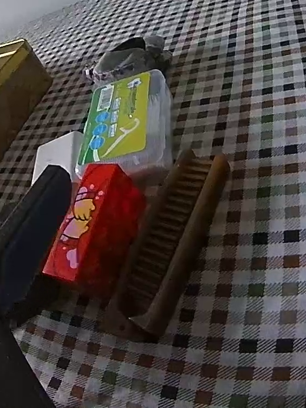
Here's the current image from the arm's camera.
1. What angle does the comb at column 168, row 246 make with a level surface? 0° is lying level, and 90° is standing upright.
0 degrees.
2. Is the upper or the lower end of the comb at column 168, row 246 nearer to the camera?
Lower.
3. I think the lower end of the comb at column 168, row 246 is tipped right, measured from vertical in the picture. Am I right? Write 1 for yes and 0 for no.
0
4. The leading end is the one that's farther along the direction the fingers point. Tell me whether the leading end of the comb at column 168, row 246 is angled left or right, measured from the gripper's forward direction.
Right.
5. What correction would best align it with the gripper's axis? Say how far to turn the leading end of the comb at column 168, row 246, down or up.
Turn it 30 degrees down.
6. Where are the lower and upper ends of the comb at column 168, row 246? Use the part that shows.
column 123, row 338 and column 210, row 150
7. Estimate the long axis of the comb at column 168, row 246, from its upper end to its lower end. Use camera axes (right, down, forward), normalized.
(-0.42, 0.85, -0.33)
